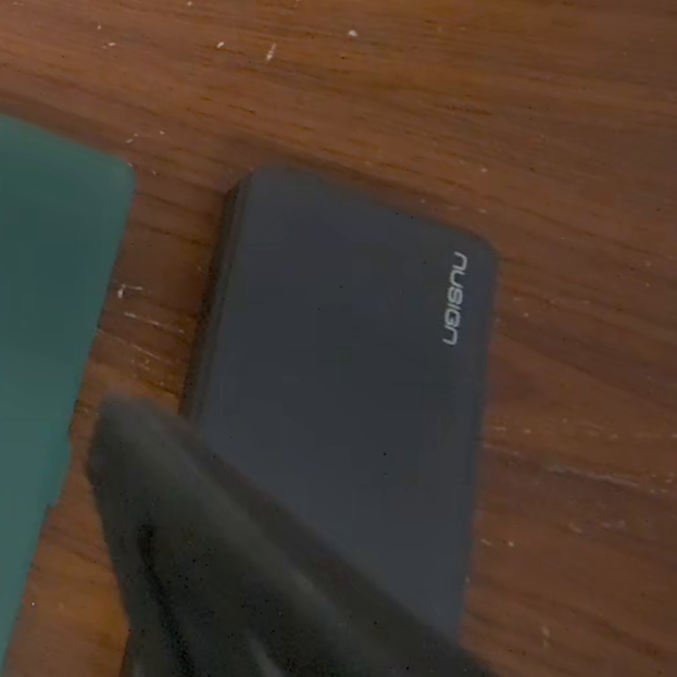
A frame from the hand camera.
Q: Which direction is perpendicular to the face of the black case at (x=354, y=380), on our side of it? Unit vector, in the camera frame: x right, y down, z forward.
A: x=0.40, y=-0.17, z=-0.90
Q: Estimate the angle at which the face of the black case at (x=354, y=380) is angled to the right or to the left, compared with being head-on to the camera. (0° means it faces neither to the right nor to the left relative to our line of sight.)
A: to the right by 24°
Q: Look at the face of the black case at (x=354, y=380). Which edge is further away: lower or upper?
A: the upper edge
